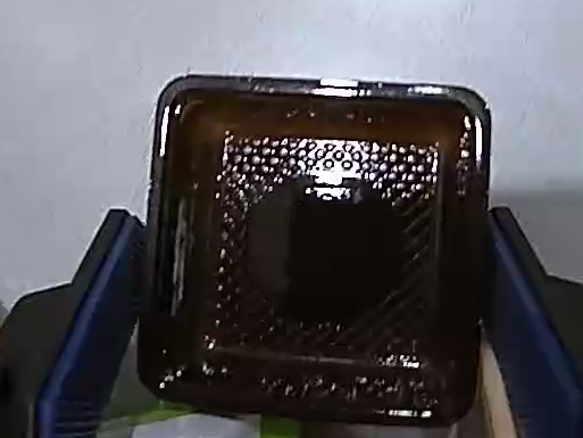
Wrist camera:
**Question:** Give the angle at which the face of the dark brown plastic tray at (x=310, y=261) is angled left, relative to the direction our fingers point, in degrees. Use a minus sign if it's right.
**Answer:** 9

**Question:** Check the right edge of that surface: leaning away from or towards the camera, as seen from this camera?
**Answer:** Towards.

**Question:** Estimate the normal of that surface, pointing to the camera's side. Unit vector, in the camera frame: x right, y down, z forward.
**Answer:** x=-0.17, y=-0.02, z=-0.99

